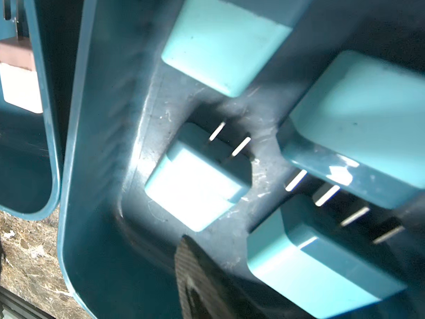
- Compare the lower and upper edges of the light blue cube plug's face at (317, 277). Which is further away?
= the lower edge
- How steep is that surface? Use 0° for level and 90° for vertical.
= 1°
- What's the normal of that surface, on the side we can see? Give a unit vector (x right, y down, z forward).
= [-0.10, 0.52, -0.84]
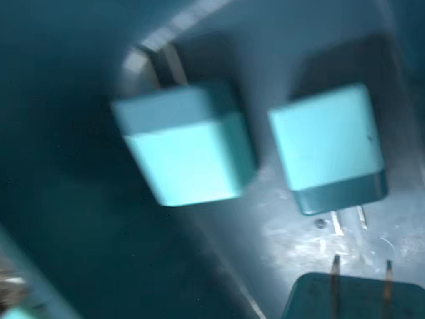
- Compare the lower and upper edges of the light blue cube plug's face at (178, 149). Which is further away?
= the lower edge
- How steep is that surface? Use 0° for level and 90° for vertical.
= 2°
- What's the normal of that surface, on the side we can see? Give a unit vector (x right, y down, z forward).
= [-0.43, 0.30, -0.85]
